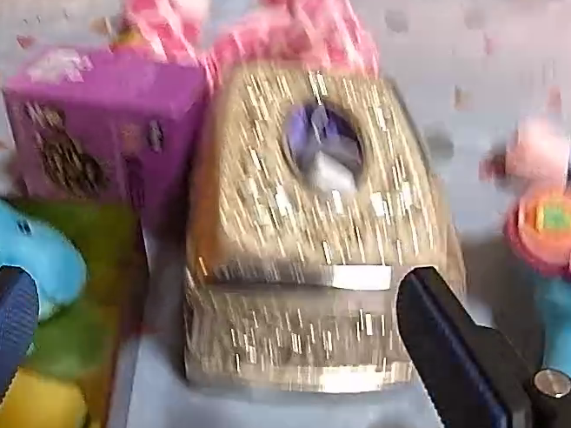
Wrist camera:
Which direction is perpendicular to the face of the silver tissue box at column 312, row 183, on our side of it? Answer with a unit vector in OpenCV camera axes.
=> x=0.11, y=-0.70, z=-0.71
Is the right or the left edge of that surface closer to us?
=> the left edge
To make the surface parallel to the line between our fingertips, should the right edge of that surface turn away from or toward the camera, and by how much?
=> turn it toward the camera by 1 degree
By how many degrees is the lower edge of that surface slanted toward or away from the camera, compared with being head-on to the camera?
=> toward the camera by 48 degrees
